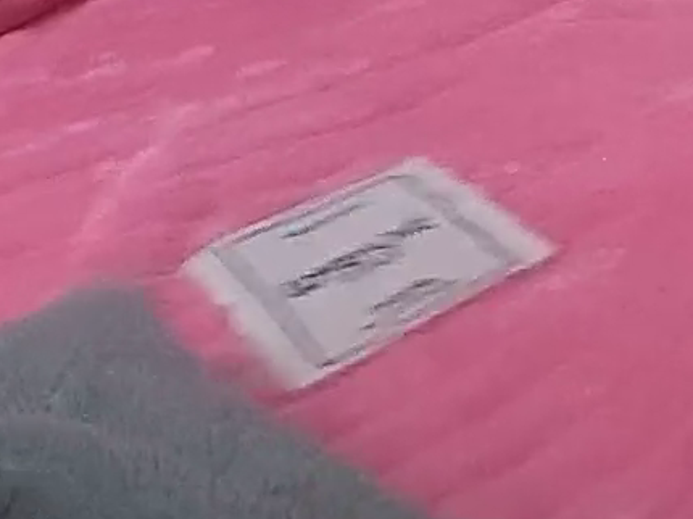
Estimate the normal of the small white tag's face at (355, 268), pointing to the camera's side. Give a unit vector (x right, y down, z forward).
(-0.17, -0.82, -0.54)

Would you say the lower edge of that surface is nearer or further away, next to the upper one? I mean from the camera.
nearer

